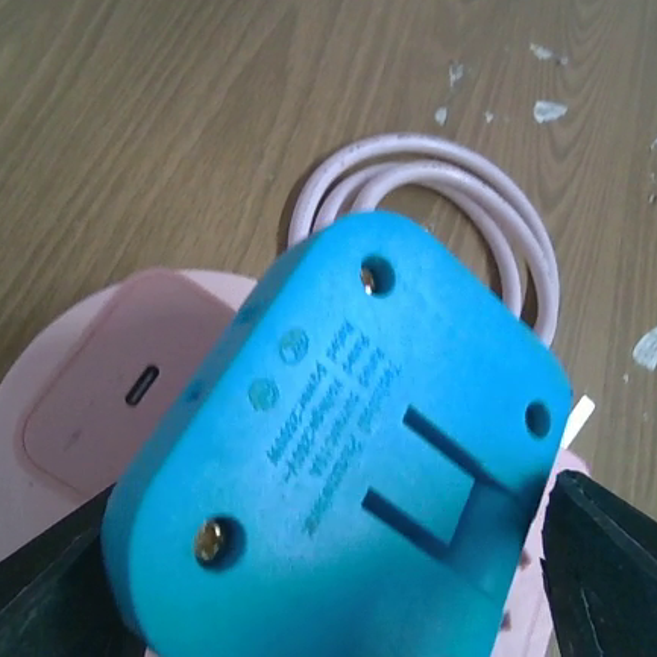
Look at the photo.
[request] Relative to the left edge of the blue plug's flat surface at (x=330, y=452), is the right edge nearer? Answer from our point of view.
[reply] No
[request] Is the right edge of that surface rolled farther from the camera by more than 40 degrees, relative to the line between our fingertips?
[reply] No
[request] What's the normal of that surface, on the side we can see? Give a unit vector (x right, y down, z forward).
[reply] x=0.47, y=-0.15, z=-0.87
